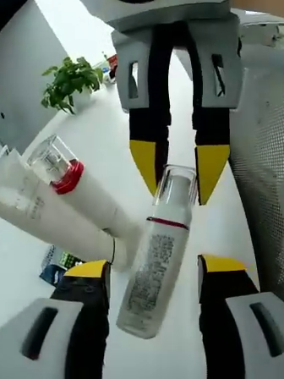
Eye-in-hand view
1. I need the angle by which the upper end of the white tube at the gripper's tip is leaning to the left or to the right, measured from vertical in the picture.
to the right by 16°
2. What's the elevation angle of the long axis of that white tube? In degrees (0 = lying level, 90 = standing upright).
9°
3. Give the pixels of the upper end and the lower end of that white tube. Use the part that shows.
[183, 166] and [134, 335]
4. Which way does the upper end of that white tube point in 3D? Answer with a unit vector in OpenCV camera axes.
x=0.30, y=-0.89, z=0.34
